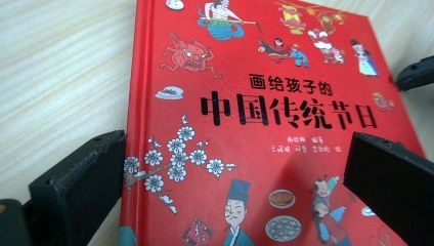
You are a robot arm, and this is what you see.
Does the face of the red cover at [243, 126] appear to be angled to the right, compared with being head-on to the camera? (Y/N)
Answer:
Y
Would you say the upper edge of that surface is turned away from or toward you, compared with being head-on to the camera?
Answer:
away
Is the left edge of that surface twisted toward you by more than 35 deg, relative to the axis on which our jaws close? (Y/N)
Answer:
N
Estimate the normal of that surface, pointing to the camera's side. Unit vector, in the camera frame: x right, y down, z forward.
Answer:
x=0.23, y=-0.36, z=-0.90
